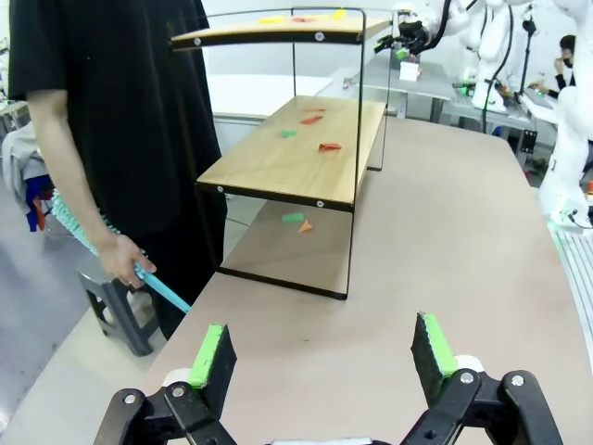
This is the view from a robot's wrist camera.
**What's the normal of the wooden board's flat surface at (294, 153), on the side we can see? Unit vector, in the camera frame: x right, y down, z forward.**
(-0.03, -0.80, -0.60)

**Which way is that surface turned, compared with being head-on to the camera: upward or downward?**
Up.

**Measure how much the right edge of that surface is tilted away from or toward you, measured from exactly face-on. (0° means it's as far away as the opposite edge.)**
Toward by 4 degrees.

